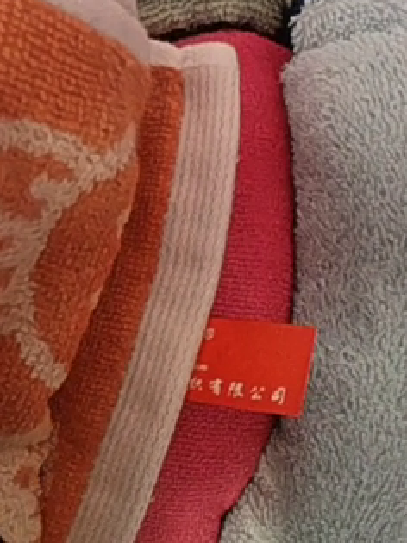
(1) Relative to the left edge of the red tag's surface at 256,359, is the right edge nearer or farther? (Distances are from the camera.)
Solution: nearer
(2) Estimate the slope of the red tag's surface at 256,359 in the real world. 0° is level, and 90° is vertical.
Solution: 18 degrees
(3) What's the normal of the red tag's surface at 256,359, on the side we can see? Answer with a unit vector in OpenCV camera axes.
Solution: [-0.26, -0.16, -0.95]
